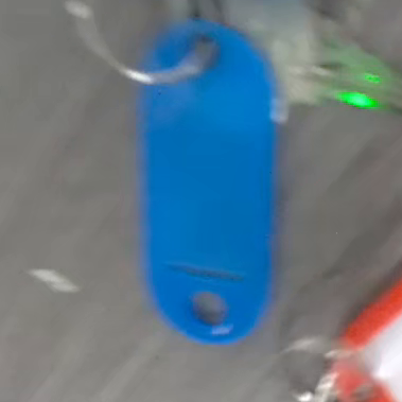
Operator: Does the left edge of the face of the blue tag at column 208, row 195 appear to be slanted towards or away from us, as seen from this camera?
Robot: away from us
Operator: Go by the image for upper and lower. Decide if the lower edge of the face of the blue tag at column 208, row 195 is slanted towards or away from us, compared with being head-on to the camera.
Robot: away from us
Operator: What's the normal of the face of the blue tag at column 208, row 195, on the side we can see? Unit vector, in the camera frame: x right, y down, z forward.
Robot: [-0.39, 0.21, -0.90]
